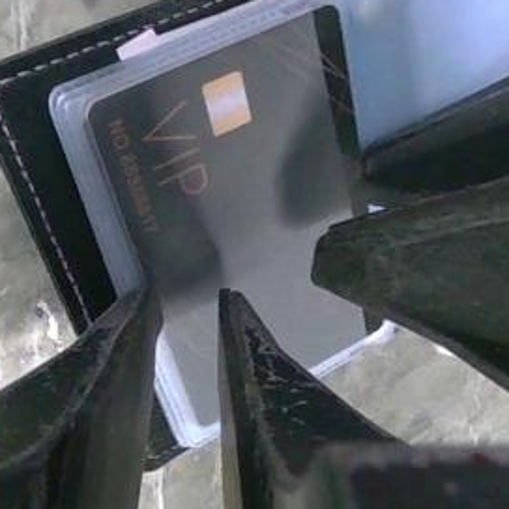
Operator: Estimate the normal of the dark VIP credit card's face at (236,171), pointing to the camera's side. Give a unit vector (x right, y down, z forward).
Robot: x=0.46, y=0.42, z=-0.78
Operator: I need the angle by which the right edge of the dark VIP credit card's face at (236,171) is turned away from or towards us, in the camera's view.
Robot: 28° away
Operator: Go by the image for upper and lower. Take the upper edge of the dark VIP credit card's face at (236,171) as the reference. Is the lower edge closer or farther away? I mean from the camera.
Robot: farther away
